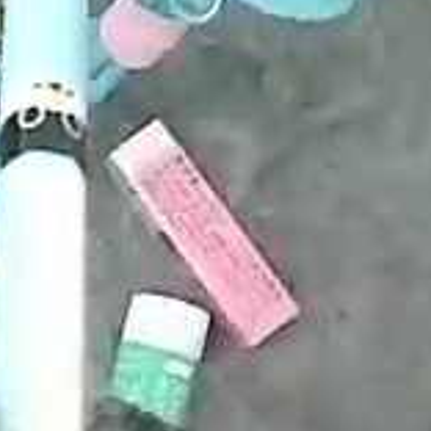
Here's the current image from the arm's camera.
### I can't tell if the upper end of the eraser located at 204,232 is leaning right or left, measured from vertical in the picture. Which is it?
left

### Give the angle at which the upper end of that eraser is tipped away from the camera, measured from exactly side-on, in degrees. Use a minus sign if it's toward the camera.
-4

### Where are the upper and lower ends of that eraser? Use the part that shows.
136,132 and 273,333

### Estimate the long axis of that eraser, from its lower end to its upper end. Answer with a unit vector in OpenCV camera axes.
[-0.56, -0.82, -0.06]

